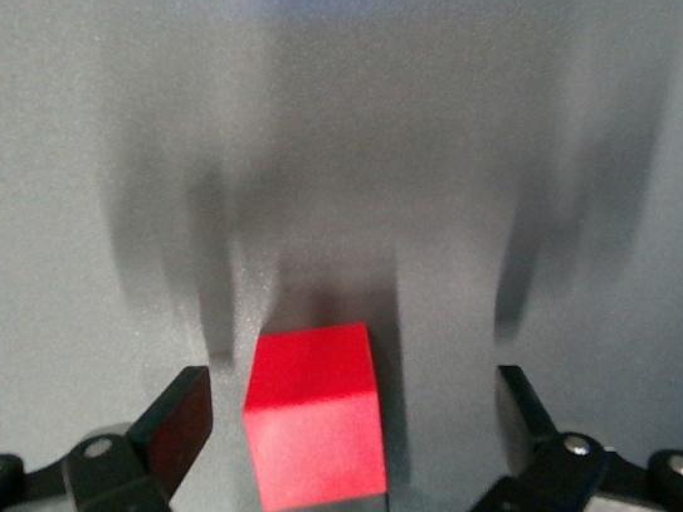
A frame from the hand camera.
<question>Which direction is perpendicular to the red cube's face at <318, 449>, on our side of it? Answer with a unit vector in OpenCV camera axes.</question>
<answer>[0.04, 0.34, -0.94]</answer>
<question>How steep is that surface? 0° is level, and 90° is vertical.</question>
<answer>5°</answer>
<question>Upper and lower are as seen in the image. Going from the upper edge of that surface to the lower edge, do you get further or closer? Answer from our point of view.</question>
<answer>further</answer>
